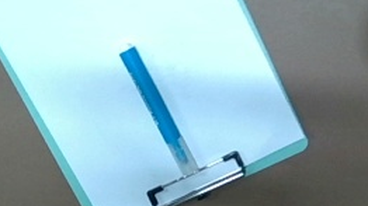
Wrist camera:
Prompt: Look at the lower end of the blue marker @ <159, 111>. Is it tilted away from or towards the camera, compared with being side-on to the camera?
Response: away

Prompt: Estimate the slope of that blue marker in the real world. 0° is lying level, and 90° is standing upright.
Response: 4 deg

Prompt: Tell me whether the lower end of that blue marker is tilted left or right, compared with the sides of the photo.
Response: right

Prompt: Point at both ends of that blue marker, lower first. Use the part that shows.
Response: <192, 174> and <126, 48>

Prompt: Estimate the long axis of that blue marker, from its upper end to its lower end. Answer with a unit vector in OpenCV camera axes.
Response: (0.44, 0.88, 0.18)

